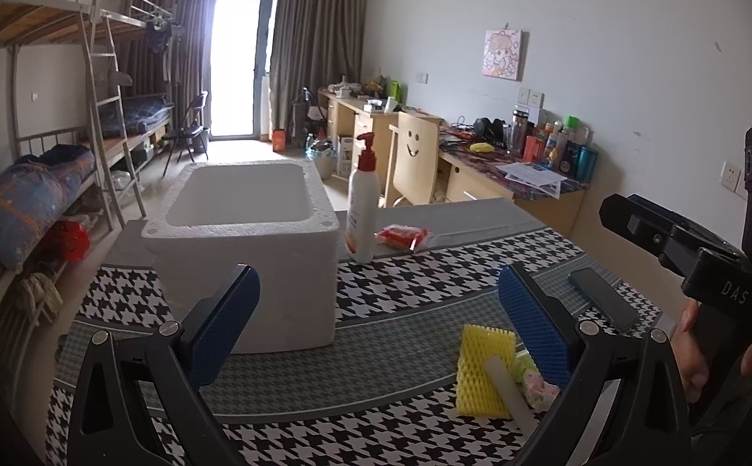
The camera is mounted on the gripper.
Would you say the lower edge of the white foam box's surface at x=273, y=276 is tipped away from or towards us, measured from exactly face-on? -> Away from us.
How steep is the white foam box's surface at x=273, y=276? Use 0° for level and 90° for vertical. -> 89 degrees.
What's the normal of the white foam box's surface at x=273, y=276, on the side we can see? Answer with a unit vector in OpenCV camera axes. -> x=0.34, y=0.54, z=-0.77
